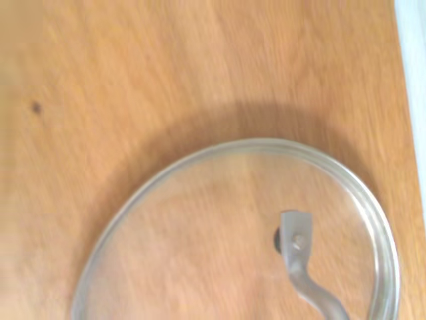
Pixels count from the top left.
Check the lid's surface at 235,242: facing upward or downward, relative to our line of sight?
down
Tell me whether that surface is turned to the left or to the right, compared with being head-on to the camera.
right
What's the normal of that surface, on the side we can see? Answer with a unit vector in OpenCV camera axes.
[0.35, 0.08, -0.93]
